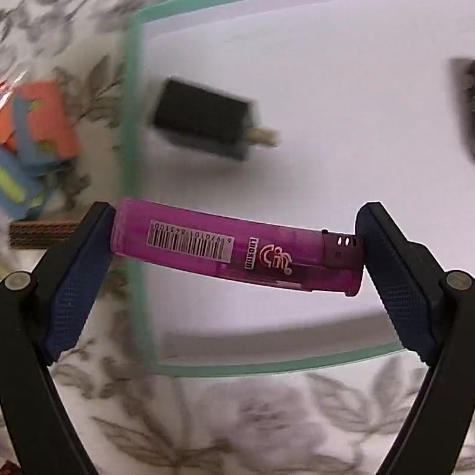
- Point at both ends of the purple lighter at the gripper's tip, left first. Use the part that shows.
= <114, 220> and <363, 269>
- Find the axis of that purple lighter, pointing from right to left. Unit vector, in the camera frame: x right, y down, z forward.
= [-0.98, -0.20, 0.04]
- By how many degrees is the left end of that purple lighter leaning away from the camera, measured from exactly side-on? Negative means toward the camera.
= 2
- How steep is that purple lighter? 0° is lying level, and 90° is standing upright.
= 9°
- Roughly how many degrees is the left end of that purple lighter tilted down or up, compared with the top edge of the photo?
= 11° up
